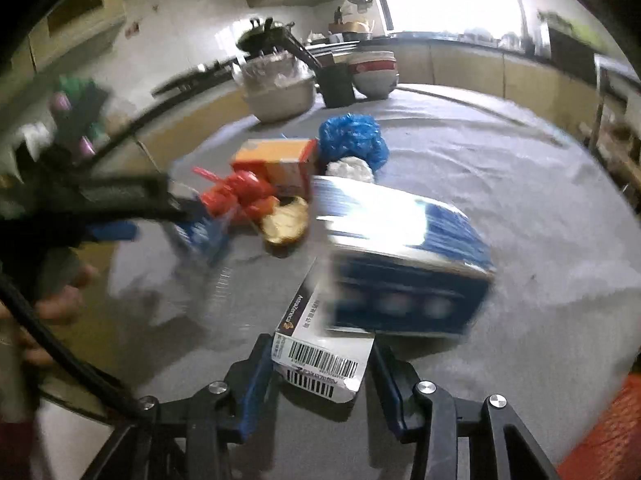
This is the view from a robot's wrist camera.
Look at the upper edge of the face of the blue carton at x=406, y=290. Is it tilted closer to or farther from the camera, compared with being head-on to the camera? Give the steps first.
Normal (right, down, forward): [-0.04, 0.47, -0.88]
Result: closer

